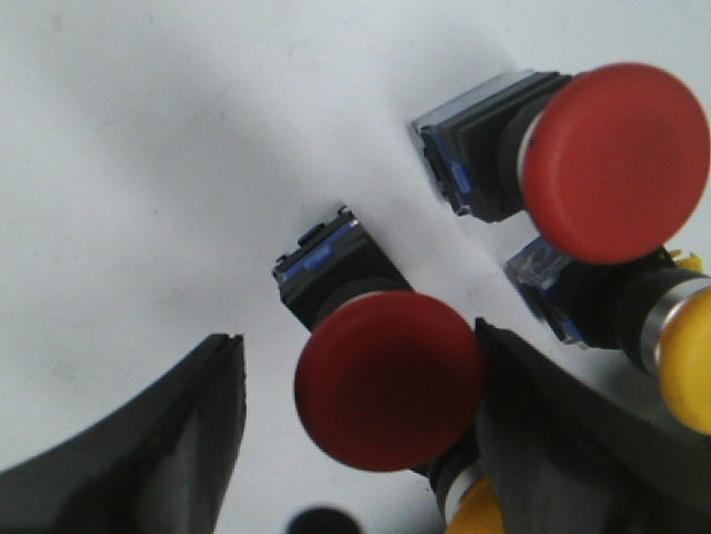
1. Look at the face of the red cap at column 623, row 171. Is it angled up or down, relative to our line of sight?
Down.
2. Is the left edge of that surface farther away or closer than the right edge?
Closer.
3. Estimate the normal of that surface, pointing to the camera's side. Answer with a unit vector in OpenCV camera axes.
x=0.17, y=0.27, z=-0.95
